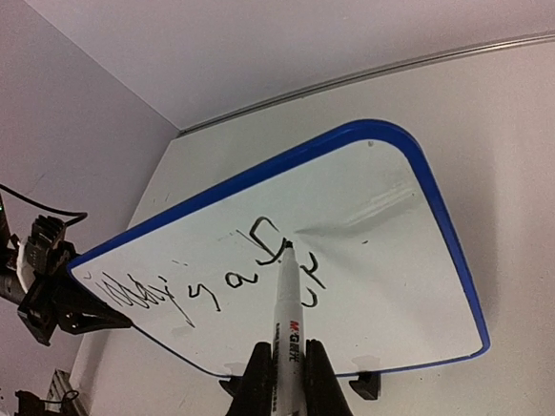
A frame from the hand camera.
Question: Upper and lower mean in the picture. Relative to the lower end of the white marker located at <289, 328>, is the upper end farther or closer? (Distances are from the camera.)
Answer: farther

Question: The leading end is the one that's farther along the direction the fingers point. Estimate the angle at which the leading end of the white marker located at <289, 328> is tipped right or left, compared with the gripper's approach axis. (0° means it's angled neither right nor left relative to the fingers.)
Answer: right by 1 degree

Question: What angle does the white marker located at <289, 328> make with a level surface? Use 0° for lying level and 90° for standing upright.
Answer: 24 degrees

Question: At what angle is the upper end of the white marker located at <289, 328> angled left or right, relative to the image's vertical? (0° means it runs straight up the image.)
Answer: right by 1 degree

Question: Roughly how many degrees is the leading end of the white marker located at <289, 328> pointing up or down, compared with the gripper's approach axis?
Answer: down by 6 degrees

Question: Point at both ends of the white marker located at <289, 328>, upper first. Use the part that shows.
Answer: <290, 241> and <287, 415>

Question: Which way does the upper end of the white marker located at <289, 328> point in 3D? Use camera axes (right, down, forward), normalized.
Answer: x=0.04, y=-0.41, z=0.91

